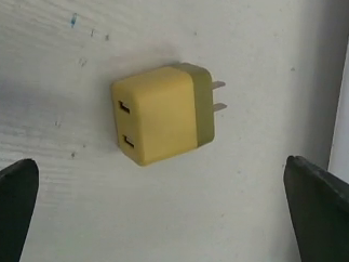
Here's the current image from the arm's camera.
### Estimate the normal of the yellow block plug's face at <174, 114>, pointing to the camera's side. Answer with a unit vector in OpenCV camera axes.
(0.53, 0.25, -0.81)

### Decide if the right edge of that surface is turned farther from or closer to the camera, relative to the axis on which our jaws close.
farther

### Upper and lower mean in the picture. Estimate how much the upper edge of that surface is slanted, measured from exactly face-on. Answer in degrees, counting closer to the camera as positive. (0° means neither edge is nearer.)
15

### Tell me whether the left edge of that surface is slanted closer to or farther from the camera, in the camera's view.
closer

